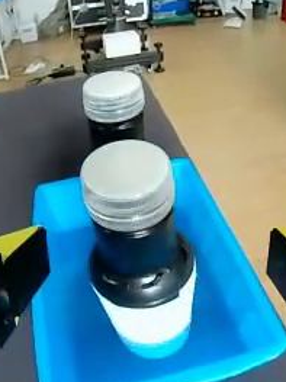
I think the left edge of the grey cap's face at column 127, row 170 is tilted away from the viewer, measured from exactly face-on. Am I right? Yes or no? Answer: yes
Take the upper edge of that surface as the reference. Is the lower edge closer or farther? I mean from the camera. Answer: closer
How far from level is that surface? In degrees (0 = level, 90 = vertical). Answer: 4 degrees
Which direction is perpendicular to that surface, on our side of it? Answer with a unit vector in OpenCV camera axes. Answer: x=-0.09, y=-0.65, z=-0.75
